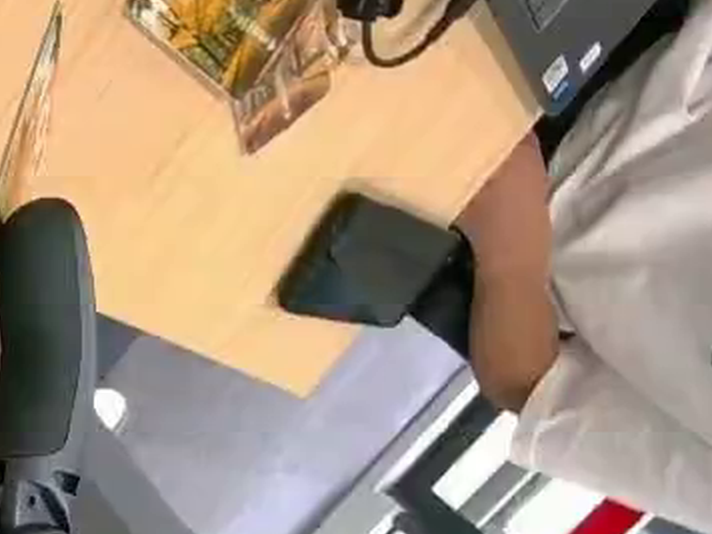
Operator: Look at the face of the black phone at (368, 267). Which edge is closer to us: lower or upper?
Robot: the upper edge
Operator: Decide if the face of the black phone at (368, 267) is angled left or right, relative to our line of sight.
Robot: right
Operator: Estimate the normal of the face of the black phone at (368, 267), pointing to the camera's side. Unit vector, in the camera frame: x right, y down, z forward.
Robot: (0.75, 0.52, -0.40)
